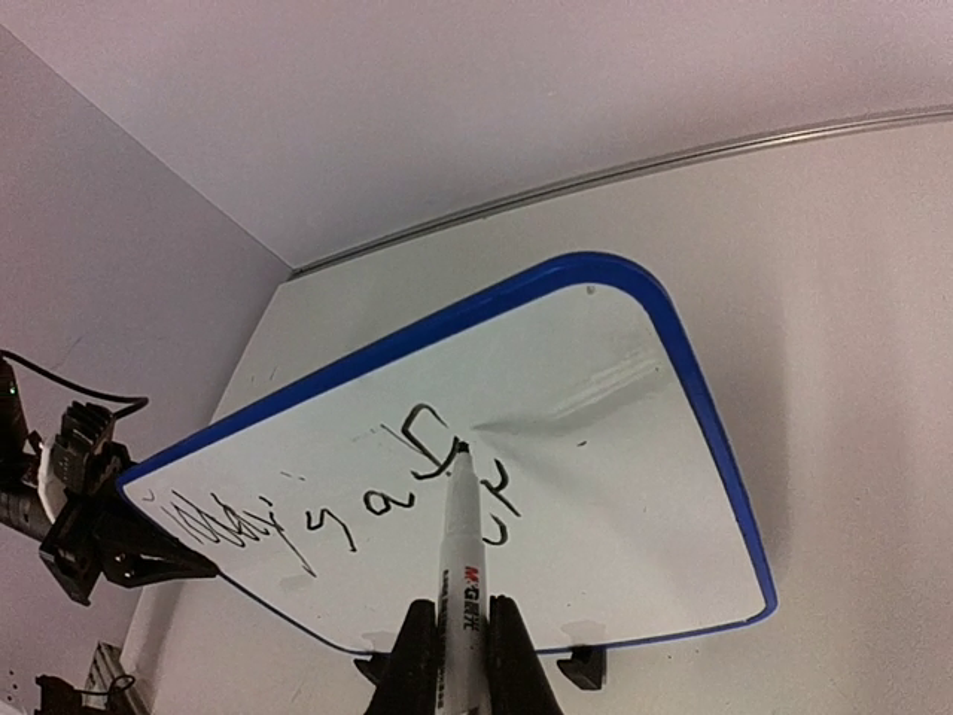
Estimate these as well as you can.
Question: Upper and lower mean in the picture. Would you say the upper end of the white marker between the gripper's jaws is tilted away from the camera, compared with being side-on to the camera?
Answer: Yes

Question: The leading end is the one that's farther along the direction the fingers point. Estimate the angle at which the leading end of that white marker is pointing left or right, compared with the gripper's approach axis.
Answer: 1° right

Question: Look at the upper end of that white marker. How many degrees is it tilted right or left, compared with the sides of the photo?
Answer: 1° right

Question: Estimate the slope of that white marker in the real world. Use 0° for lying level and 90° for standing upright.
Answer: 24°

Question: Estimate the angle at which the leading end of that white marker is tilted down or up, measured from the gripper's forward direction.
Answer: 6° down

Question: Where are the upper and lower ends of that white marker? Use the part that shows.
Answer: [465, 443] and [461, 714]

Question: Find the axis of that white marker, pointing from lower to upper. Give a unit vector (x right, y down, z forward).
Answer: [-0.01, -0.35, 0.94]

